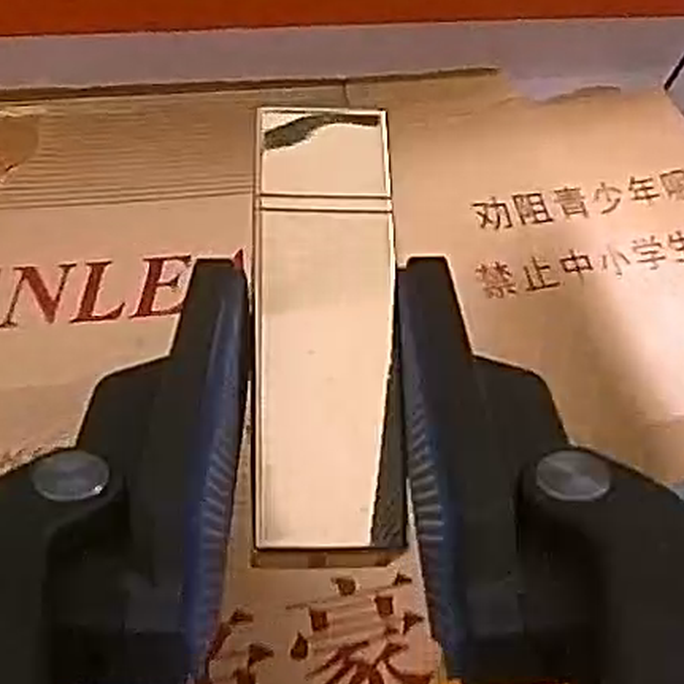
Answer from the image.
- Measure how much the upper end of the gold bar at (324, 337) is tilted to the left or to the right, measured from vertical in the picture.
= 1 degree to the left
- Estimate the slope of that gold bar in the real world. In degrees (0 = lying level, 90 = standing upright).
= 7 degrees
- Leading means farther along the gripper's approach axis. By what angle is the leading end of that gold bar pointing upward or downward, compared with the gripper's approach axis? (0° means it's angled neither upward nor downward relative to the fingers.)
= 44 degrees upward
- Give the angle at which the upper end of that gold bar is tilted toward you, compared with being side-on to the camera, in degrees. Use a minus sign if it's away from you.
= -14
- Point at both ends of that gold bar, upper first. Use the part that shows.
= (319, 107) and (328, 565)
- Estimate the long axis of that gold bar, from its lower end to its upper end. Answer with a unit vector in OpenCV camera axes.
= x=-0.03, y=-0.97, z=0.22
